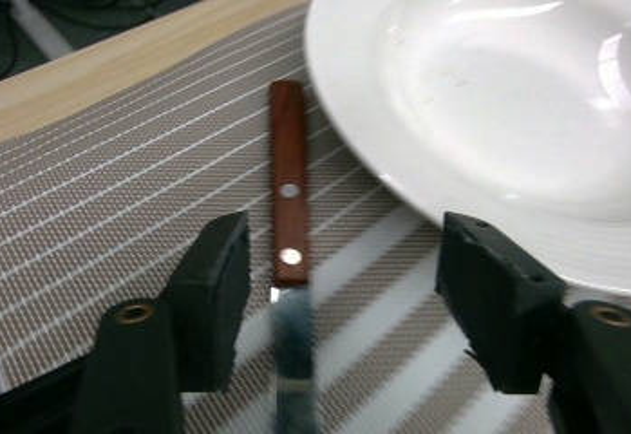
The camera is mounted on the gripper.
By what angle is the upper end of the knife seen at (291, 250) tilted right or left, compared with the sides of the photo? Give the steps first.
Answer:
Ends: upper (287, 80); lower (295, 432)
Result: 1° left
